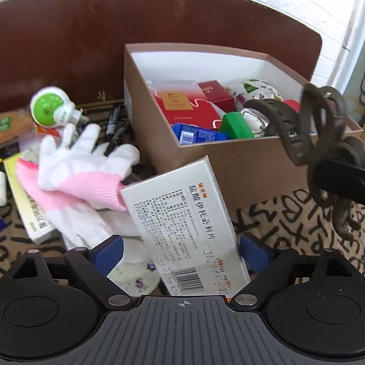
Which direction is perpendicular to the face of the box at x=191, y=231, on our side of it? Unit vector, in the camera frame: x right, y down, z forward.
[-0.25, 0.11, -0.96]
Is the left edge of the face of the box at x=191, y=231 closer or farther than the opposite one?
Farther.
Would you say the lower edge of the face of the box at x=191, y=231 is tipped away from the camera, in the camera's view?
Yes.
